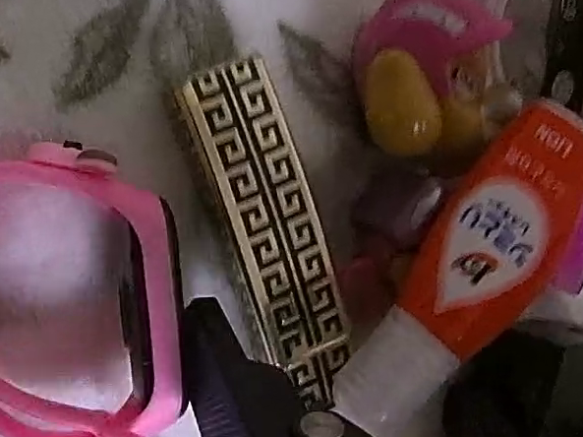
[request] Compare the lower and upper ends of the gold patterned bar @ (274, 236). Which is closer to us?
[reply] The upper end
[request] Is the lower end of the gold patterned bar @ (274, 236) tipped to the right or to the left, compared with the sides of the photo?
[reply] To the right
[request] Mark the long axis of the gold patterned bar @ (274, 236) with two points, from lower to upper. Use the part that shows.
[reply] (324, 408) and (213, 68)
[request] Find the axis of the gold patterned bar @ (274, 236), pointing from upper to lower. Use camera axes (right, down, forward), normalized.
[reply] [0.32, 0.93, 0.17]
